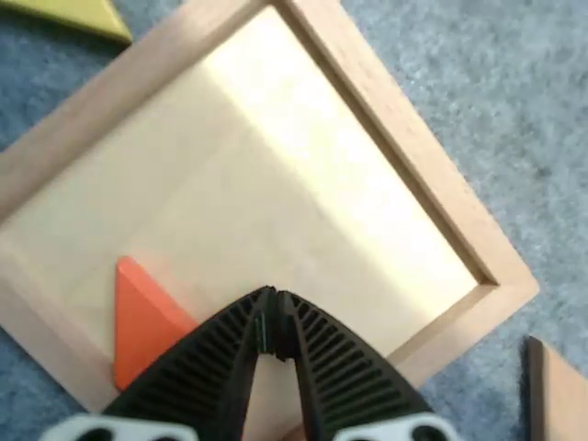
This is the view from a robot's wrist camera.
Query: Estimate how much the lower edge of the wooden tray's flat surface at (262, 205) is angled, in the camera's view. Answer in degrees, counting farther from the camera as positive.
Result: 6
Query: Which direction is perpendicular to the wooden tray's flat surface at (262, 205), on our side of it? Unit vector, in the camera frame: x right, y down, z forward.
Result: (0.06, 0.14, -0.99)
